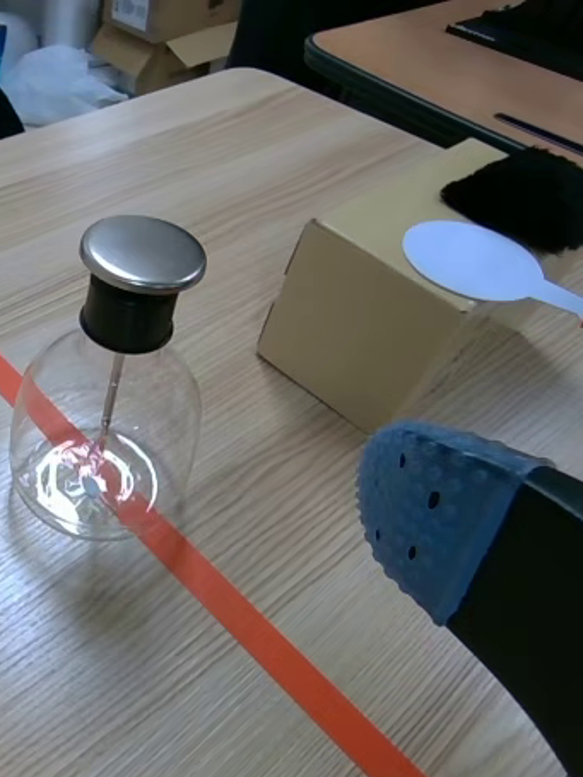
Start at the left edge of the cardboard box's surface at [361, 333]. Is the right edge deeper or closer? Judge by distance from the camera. closer
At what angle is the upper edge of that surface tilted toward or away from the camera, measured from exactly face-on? 25° toward
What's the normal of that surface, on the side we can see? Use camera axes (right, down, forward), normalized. x=-0.57, y=0.42, z=-0.71
